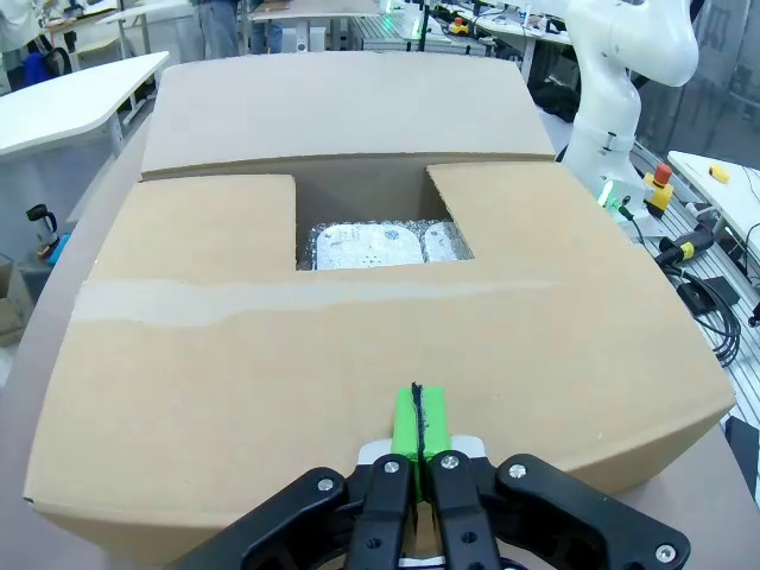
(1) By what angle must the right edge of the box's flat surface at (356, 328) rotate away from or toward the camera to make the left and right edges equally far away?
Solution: turn it 2 degrees toward the camera
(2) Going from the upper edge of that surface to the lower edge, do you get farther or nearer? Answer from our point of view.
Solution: nearer
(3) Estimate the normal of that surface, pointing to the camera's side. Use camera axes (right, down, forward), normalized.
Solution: [0.07, -0.77, -0.64]
